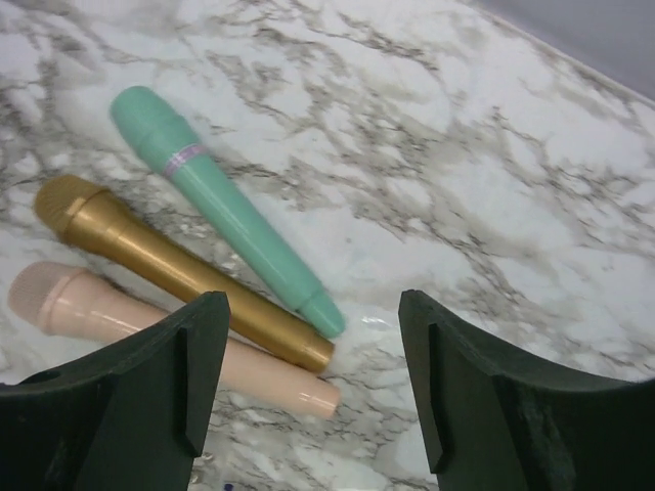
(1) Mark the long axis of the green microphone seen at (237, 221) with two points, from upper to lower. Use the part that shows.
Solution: (119, 93) and (340, 332)
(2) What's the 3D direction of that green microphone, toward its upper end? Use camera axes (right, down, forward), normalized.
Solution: [-0.68, -0.74, -0.03]
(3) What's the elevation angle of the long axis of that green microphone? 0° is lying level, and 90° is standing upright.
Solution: 4 deg
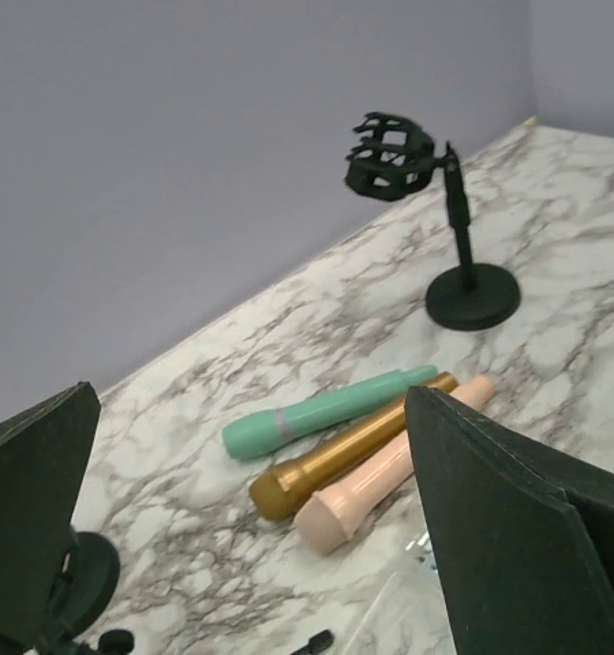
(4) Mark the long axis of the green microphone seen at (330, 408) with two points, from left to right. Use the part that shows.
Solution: (225, 447) and (436, 369)
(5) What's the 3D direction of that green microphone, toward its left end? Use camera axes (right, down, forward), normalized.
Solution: [-0.94, 0.35, -0.01]
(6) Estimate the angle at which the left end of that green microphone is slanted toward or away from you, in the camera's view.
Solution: 0 deg
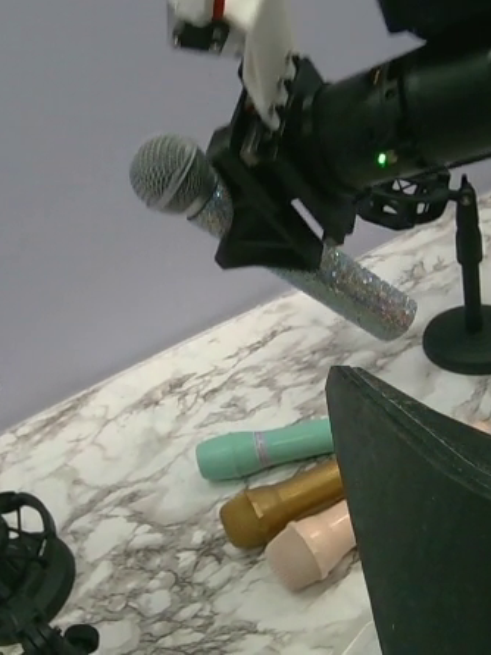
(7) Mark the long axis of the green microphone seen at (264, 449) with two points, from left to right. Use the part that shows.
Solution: (197, 464) and (332, 434)
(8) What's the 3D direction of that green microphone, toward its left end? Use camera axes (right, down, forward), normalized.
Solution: [-0.97, 0.22, -0.05]
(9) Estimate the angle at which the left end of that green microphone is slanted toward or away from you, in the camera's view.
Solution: Toward by 2 deg
